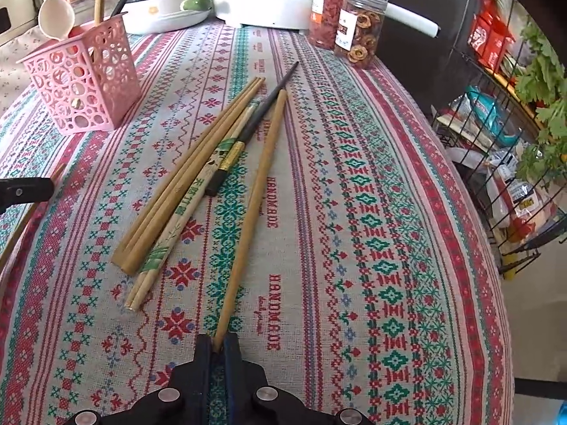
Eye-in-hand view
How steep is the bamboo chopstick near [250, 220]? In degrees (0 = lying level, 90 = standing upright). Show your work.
Ends: lower [214, 351]; upper [283, 89]
Axis, upper to lower (right, down, forward): (-0.15, 0.77, -0.62)
Up: (0.13, -0.60, -0.79)
Result: 0 deg
